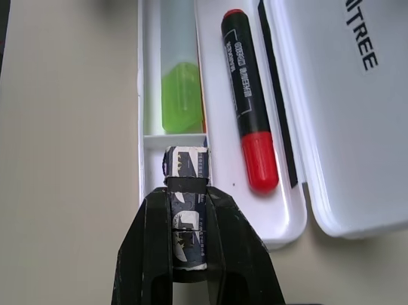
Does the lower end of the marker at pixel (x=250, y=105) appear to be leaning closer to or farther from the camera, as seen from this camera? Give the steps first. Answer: Ends: lower (x=266, y=193); upper (x=232, y=9)
Axis, upper to lower (right, down, forward): [0.11, 0.92, -0.38]
Result: closer
